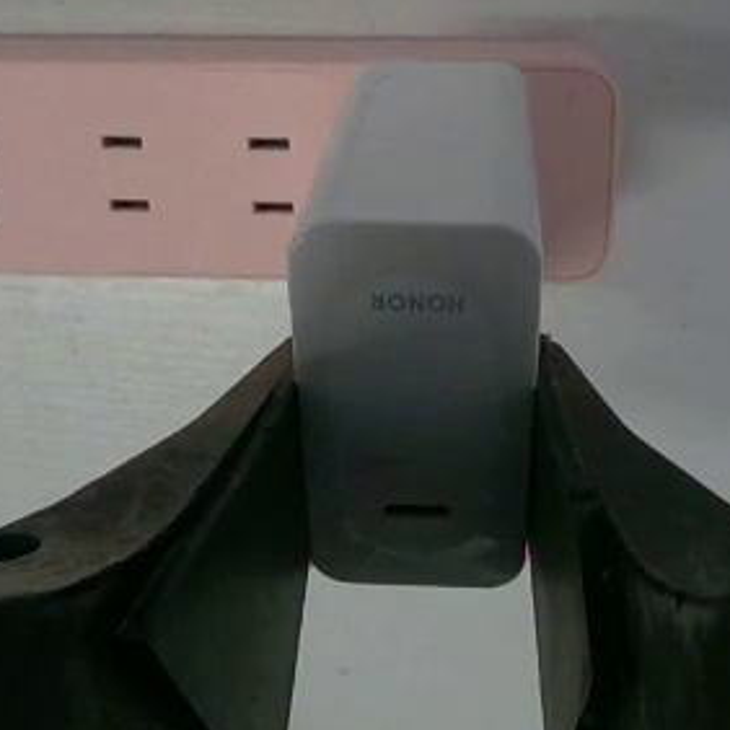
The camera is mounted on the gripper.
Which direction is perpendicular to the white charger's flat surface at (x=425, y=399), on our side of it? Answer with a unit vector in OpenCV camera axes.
(-0.09, 0.48, -0.87)

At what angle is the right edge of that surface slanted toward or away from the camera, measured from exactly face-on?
Toward by 3 degrees.

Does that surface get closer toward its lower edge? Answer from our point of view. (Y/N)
N

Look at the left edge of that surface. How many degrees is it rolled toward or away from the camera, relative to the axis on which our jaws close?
0 degrees.

